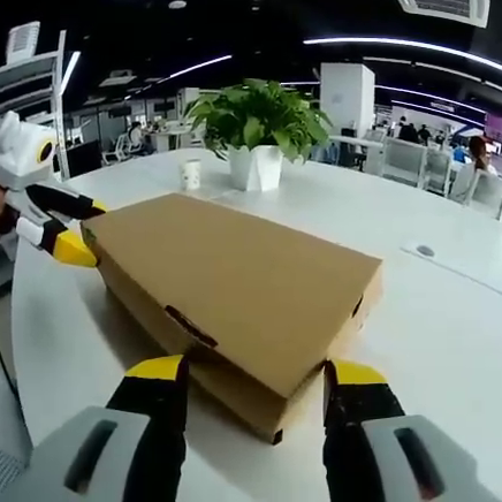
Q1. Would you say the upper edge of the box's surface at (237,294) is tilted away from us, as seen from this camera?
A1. Yes

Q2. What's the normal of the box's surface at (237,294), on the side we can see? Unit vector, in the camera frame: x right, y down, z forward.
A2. [0.02, -0.86, -0.51]

